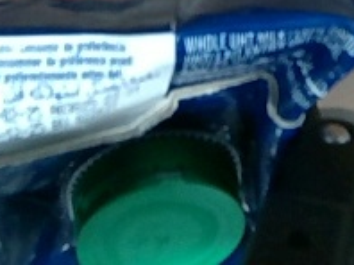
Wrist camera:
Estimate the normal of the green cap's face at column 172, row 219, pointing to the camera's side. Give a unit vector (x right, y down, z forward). [0.12, 0.70, -0.70]
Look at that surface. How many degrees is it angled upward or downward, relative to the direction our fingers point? Down by 18°
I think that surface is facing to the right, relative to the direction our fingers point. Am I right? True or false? True
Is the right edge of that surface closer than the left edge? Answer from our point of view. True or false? False
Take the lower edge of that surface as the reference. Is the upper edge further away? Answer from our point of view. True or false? False
